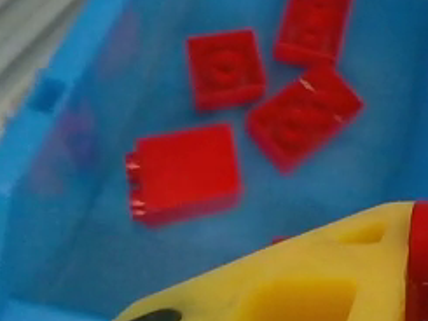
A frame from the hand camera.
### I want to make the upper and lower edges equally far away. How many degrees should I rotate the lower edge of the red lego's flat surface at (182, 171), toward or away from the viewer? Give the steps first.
Normal (right, down, forward): [0.02, -0.23, -0.97]
Result: turn it away from the viewer by 13°

